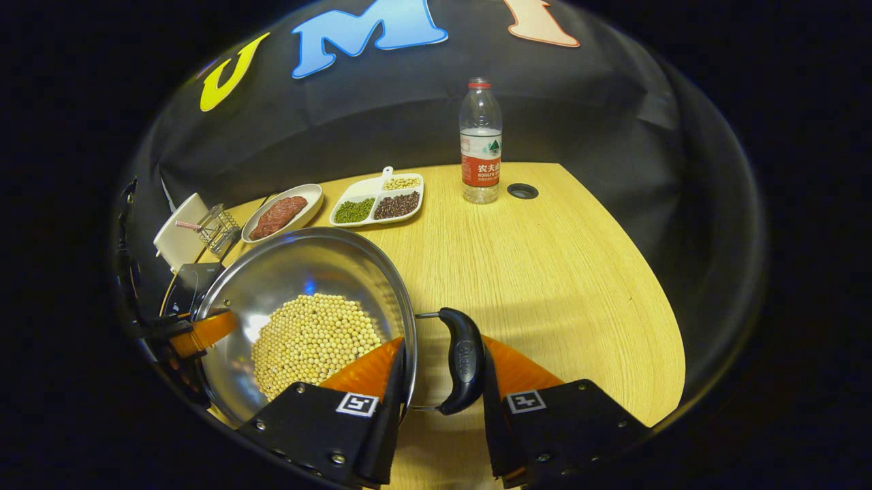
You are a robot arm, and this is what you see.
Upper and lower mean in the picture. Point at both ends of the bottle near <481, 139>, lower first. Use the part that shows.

<481, 203> and <477, 77>

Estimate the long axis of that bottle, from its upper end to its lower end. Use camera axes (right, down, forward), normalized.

x=0.09, y=0.79, z=0.60

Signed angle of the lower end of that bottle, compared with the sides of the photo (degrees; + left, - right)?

-2

